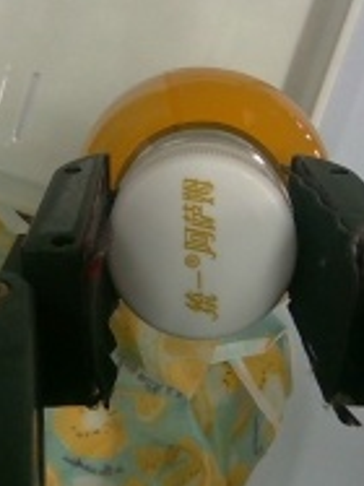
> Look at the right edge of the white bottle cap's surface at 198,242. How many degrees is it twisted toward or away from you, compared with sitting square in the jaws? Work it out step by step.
Normal (right, down, forward): x=-0.01, y=0.31, z=-0.95
Line between the fingertips: x=1.00, y=0.00, z=0.06
Result: 4° toward
